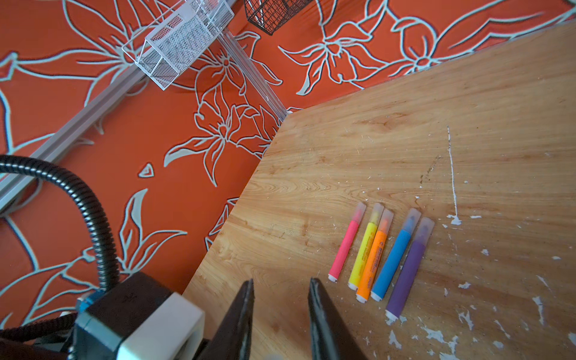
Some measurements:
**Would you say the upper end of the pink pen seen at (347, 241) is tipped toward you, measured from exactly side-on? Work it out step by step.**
Ends: upper (362, 203); lower (331, 281)
Axis, lower to upper (right, down, forward): [0.49, -0.81, 0.33]
Result: no

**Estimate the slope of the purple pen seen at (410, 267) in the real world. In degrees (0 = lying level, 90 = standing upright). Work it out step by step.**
Ends: upper (429, 218); lower (390, 319)
Axis, lower to upper (right, down, forward): [0.54, -0.79, 0.29]
Up: [-0.59, -0.58, -0.56]
Result: 1°

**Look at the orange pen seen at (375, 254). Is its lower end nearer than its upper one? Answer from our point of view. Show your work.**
Ends: lower (360, 302); upper (389, 209)
Axis, upper to lower (right, down, forward): [-0.47, 0.80, -0.37]
Result: yes

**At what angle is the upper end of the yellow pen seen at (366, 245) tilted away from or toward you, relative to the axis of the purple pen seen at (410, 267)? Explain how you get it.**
Ends: upper (379, 203); lower (351, 289)
Axis, lower to upper (right, down, forward): [0.47, -0.80, 0.38]
Other ends: upper (429, 218); lower (390, 319)
Other axis, lower to upper: [0.54, -0.79, 0.29]
Result: away by 3°

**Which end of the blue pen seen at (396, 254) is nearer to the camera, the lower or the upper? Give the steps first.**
Ends: upper (416, 209); lower (374, 299)
Axis, lower to upper (right, down, forward): [0.57, -0.78, 0.25]
Result: lower

